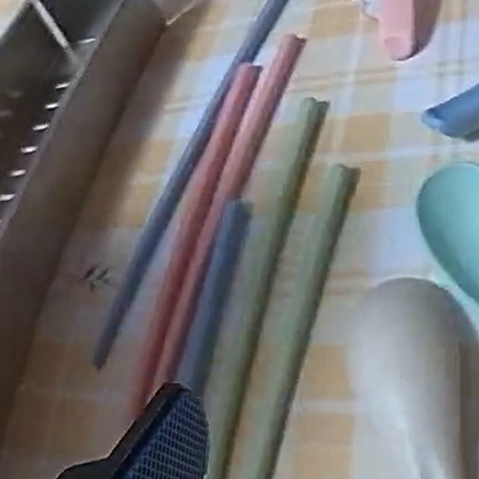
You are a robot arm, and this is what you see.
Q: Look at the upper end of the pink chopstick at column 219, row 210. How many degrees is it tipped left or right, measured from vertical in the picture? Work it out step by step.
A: Ends: upper column 295, row 34; lower column 154, row 391
Result: Right by 21 degrees.
